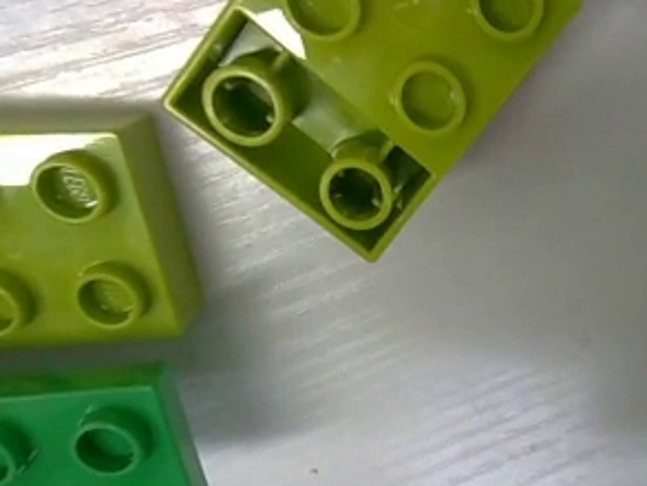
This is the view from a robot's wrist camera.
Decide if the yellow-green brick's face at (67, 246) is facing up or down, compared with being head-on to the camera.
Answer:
Down
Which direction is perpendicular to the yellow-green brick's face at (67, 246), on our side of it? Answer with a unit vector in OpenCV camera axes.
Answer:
[-0.02, 0.26, -0.97]
